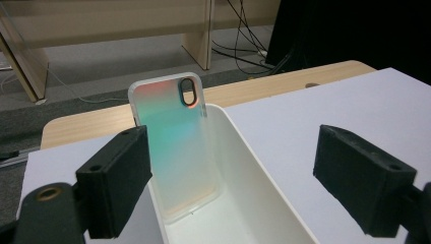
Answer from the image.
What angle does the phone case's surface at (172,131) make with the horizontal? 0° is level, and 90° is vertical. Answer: 70°
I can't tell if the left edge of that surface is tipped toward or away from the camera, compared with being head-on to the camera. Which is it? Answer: toward
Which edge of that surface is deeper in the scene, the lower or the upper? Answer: lower
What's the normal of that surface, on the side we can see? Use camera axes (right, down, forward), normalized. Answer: (0.54, 0.28, -0.79)
